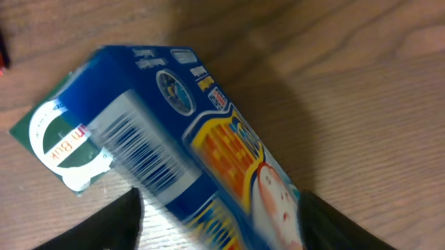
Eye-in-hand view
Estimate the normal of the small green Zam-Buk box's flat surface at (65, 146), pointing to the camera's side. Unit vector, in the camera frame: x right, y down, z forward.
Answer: x=0.06, y=0.22, z=-0.97
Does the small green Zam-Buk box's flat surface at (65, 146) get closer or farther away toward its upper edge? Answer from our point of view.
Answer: closer
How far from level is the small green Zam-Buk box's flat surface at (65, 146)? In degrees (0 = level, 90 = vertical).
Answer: 2 degrees
